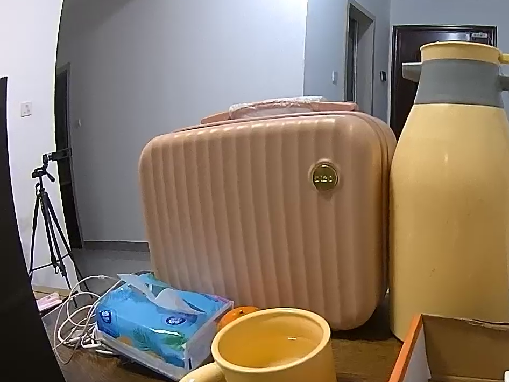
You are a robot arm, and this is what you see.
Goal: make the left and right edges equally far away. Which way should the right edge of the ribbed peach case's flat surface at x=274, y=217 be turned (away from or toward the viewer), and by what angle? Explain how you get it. Normal (right, down, forward): [-0.48, 0.17, -0.86]
Result: turn it away from the viewer by 27°
